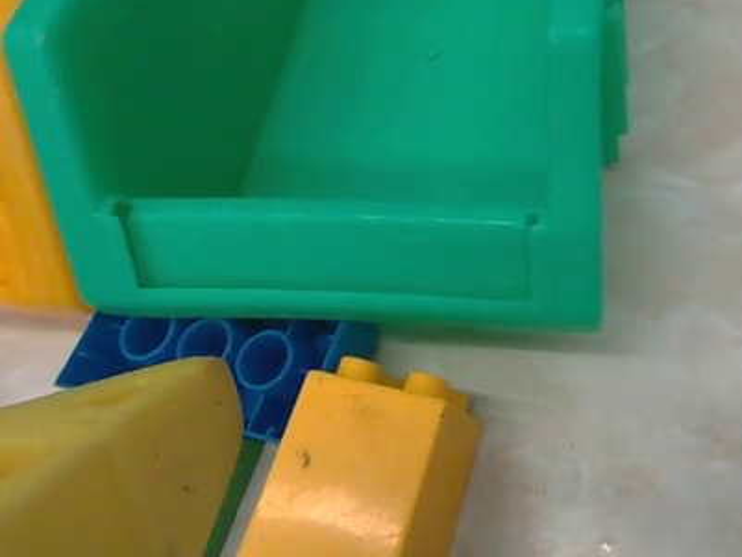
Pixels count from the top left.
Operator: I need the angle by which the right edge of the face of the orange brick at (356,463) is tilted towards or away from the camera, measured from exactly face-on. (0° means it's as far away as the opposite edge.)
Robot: towards by 20°
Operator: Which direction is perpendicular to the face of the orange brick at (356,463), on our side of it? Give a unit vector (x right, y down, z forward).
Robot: x=-0.33, y=-0.32, z=-0.89
